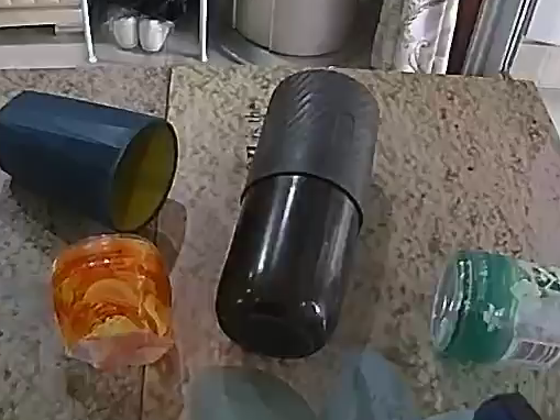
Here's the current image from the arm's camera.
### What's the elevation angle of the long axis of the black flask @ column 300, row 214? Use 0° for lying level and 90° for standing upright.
8 degrees

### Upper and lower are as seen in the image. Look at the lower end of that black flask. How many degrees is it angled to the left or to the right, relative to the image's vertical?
13 degrees left

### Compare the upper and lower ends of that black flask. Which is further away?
upper

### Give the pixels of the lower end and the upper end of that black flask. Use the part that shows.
column 265, row 356 and column 331, row 71

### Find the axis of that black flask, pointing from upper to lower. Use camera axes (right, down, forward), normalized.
(-0.21, 0.82, -0.53)

